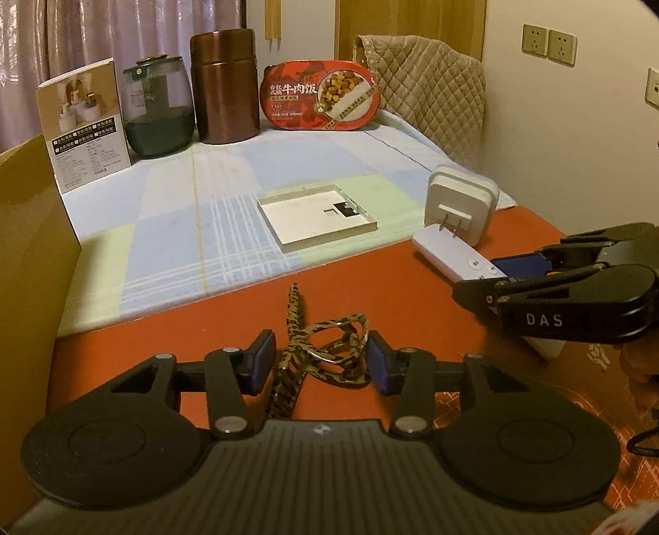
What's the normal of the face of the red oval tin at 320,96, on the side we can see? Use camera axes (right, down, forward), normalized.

[0.01, 0.43, -0.90]

